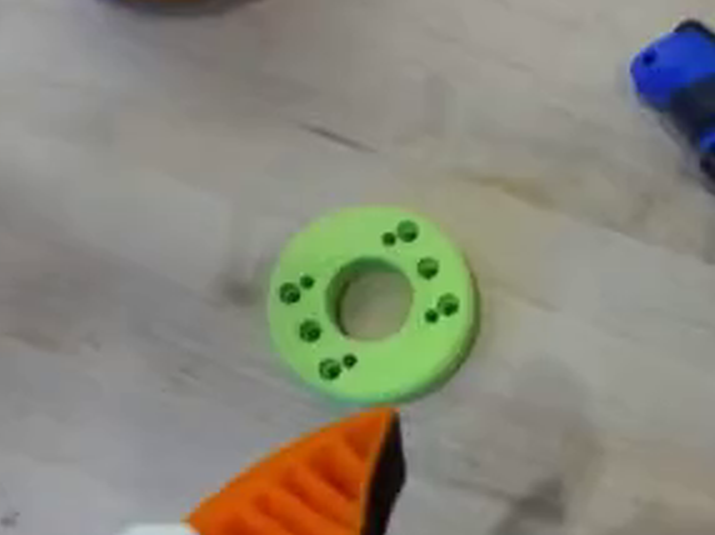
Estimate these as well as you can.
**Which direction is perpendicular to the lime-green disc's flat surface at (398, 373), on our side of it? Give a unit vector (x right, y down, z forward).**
x=-0.22, y=-0.24, z=-0.95

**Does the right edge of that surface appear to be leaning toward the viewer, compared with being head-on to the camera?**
Yes.

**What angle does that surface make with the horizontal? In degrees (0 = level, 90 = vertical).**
1°.

